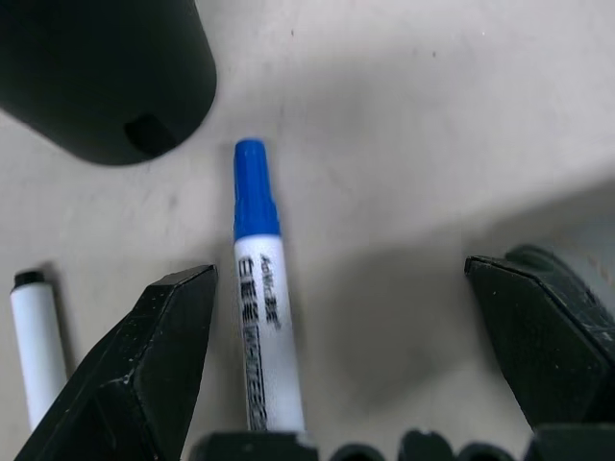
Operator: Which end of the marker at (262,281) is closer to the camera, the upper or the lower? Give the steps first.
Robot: Ends: lower (277,435); upper (248,139)
Axis, upper to lower (right, down, forward): [0.13, 0.94, -0.31]
Result: Lower
